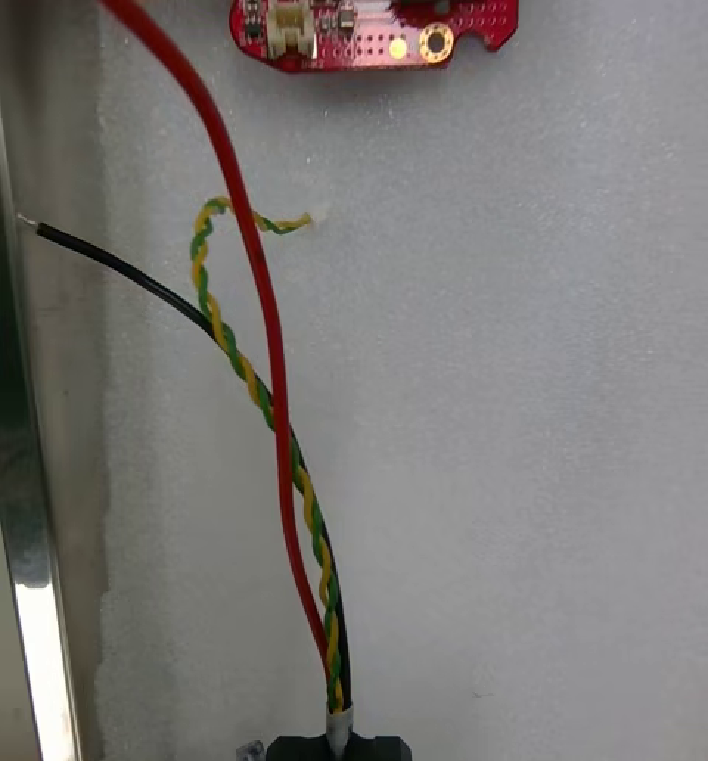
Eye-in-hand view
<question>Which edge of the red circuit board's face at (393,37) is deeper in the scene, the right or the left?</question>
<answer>Right</answer>
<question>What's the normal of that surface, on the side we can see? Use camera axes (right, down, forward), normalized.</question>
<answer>(0.09, 0.22, -0.97)</answer>
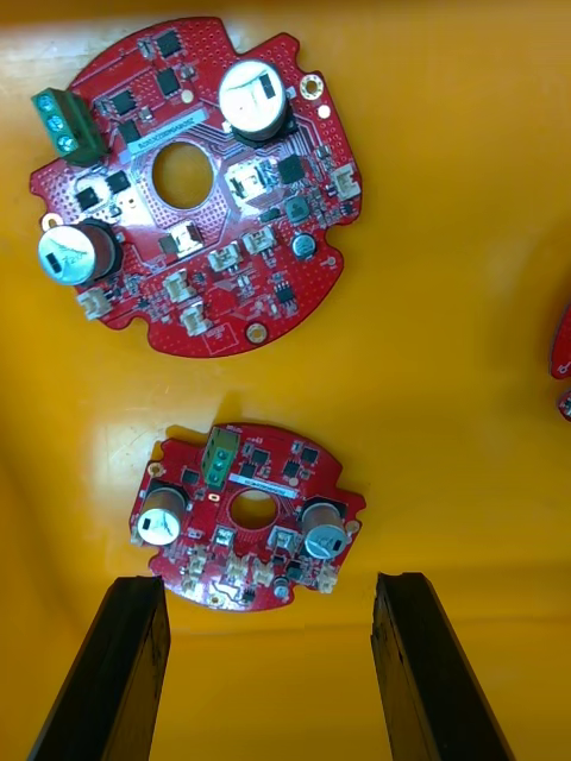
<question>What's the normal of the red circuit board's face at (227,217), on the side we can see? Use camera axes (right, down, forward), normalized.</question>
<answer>(-0.05, 0.33, -0.94)</answer>
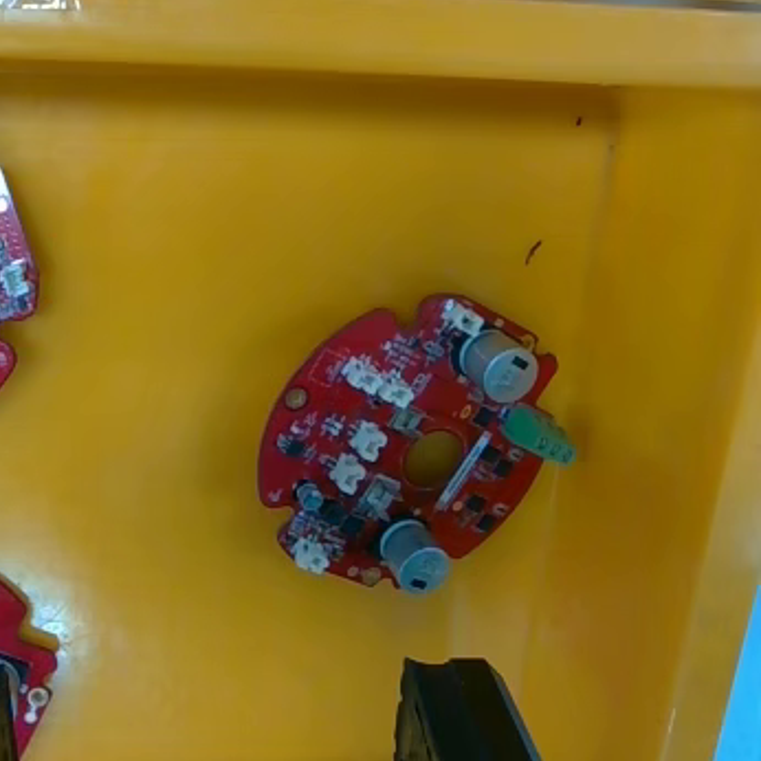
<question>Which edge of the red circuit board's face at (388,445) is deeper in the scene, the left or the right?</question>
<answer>Right</answer>
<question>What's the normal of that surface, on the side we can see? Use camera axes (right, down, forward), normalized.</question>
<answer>(0.40, 0.42, -0.81)</answer>
